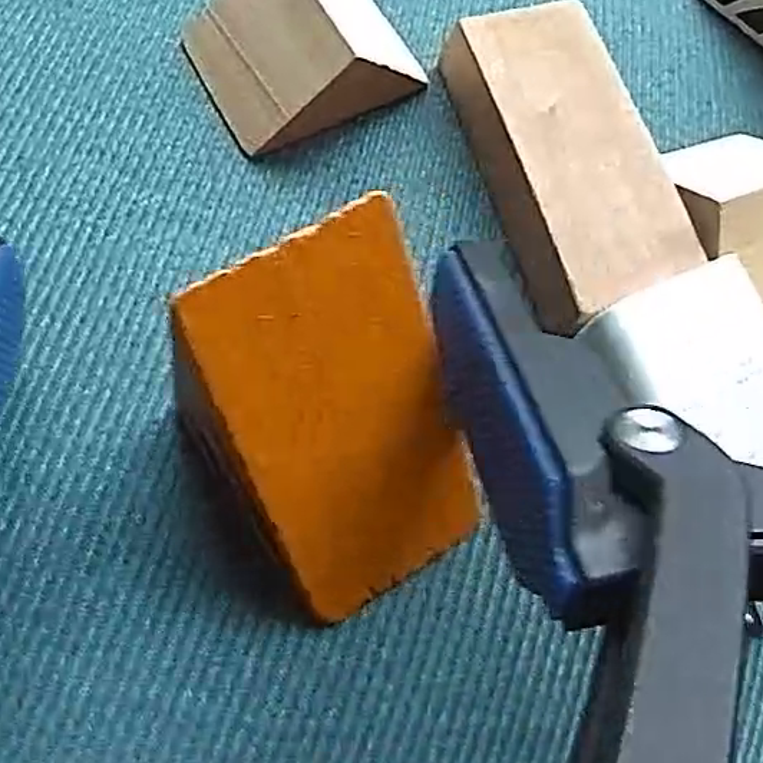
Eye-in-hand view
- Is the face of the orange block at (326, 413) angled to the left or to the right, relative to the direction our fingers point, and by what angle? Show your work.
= Normal (right, down, forward): x=0.46, y=0.28, z=-0.84
Fingers: x=-0.17, y=-0.62, z=0.76
Result: 18° to the right
